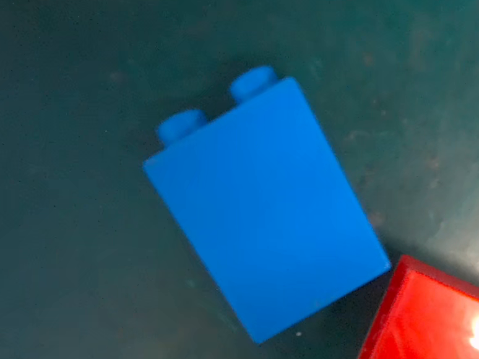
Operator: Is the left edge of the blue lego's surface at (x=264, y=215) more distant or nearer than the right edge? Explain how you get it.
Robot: Normal (right, down, forward): [-0.28, 0.11, -0.95]
Result: More distant.
